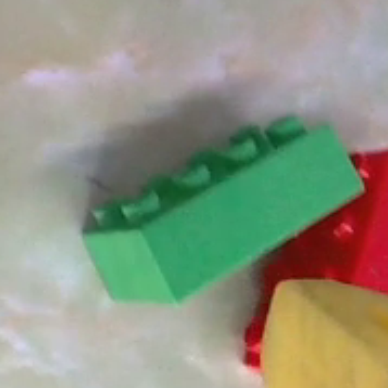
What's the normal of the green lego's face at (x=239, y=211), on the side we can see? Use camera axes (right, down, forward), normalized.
[0.51, -0.12, -0.85]
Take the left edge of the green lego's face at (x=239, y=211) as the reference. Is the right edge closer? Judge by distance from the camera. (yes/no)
no
